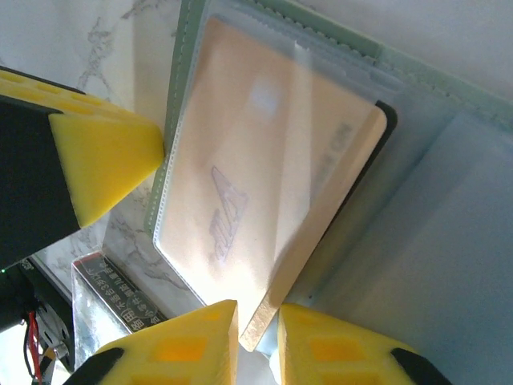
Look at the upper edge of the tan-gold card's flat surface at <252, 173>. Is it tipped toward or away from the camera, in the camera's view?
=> Toward the camera.
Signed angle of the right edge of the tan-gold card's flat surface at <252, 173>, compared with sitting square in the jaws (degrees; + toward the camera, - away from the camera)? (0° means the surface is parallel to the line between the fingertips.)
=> 38
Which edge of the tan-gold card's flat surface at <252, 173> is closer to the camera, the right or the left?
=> The right edge.
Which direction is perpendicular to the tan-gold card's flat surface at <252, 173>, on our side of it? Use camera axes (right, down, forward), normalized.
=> x=-0.63, y=0.21, z=-0.75
